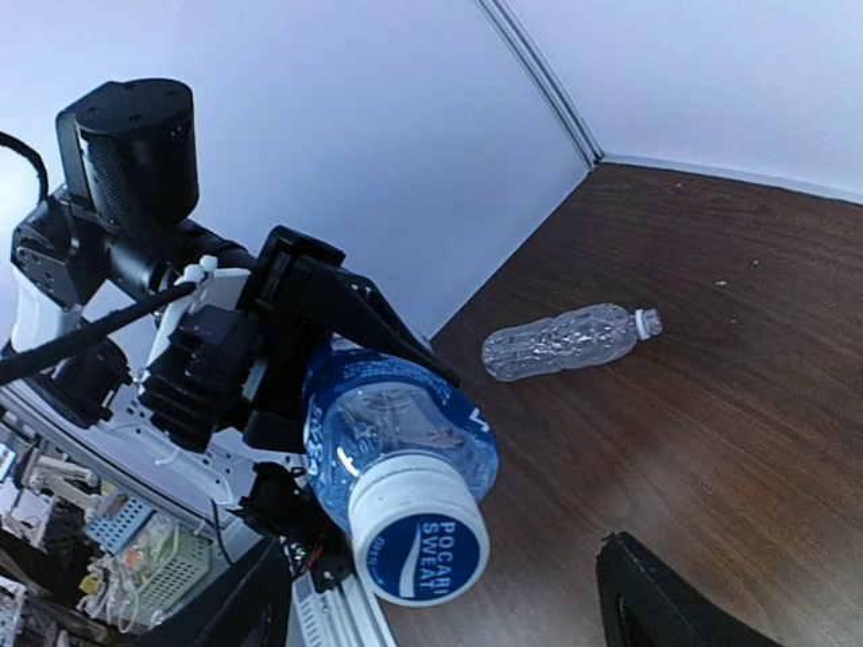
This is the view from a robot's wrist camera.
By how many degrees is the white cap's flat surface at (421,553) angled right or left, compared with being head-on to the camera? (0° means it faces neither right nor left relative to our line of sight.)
right by 8°
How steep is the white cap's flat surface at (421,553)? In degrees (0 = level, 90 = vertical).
72°
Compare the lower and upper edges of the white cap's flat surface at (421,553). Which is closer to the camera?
the upper edge
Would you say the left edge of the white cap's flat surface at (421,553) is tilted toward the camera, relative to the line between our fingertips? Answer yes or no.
yes
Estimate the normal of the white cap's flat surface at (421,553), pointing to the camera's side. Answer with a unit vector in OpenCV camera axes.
[0.13, 0.17, -0.98]
